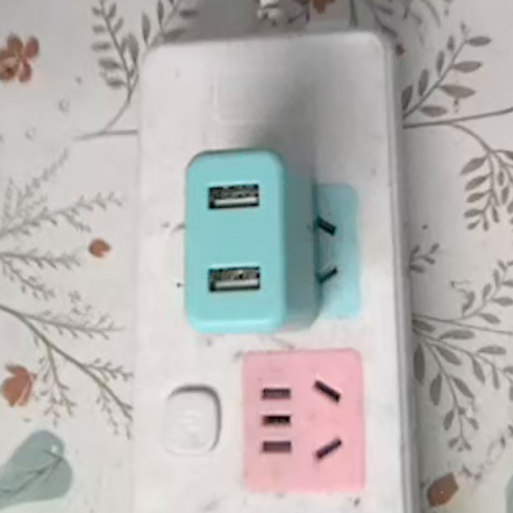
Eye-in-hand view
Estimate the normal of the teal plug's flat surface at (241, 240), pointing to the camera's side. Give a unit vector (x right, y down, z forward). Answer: (-0.23, -0.05, -0.97)
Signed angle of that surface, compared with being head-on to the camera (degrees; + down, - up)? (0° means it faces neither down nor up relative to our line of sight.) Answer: -4
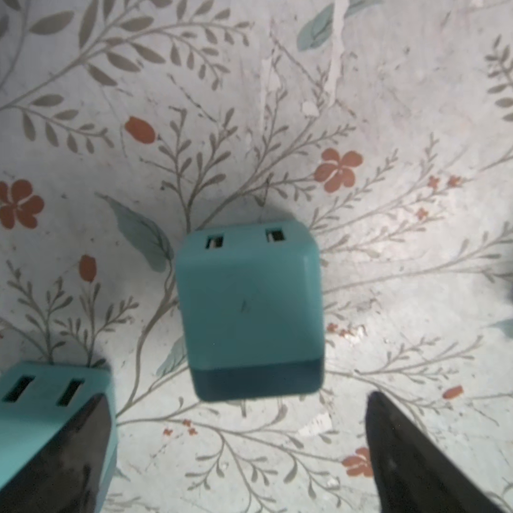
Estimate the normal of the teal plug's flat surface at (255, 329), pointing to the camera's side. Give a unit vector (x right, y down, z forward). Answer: (0.03, 0.37, -0.93)
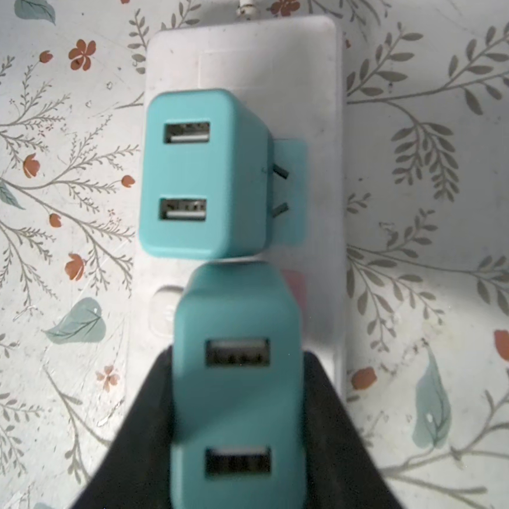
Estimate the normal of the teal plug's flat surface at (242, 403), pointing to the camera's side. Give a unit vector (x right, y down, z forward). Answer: (0.04, 0.07, -1.00)
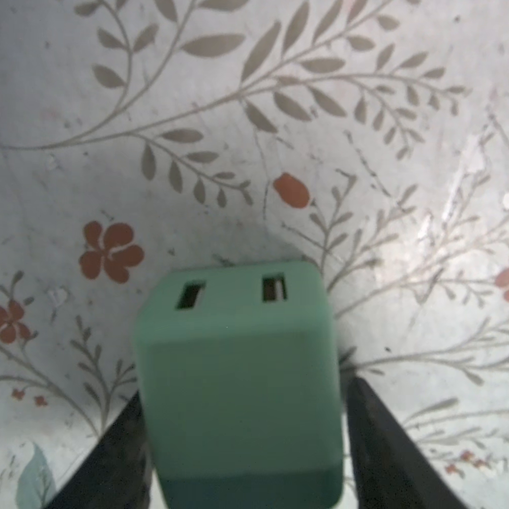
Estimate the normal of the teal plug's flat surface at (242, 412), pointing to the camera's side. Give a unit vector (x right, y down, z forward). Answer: (-0.03, 0.33, -0.94)
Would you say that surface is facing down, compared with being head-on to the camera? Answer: yes
